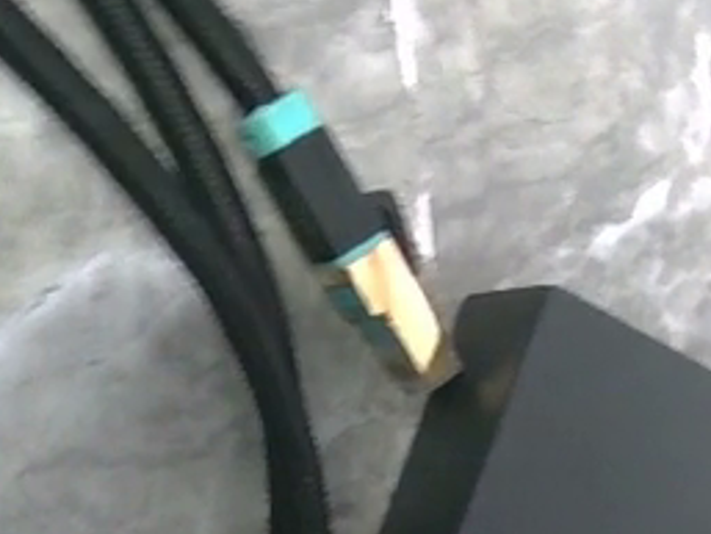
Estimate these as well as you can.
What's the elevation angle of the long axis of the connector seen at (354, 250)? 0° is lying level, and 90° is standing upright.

8 degrees.

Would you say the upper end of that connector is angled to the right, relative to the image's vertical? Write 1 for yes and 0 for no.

0

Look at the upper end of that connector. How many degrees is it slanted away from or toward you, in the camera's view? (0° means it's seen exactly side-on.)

16 degrees toward.

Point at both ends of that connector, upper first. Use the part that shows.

(264, 105) and (437, 385)

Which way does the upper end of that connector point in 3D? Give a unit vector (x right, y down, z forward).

(-0.52, -0.81, -0.28)

